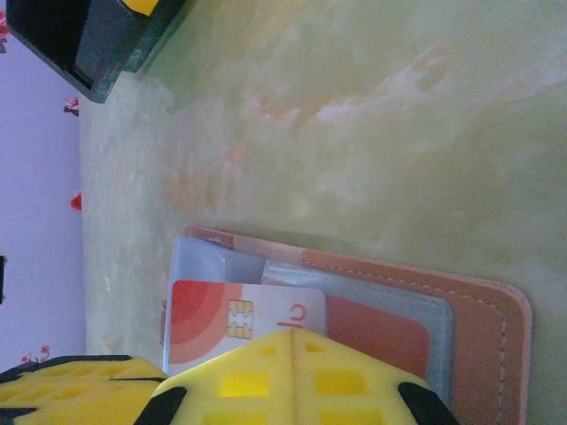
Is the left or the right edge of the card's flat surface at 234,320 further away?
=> the left edge
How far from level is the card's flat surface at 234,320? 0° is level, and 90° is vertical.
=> 31°
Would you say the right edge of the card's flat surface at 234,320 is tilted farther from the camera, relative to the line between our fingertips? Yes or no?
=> no
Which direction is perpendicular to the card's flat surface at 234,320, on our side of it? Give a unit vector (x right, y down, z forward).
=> x=-0.37, y=-0.08, z=-0.93
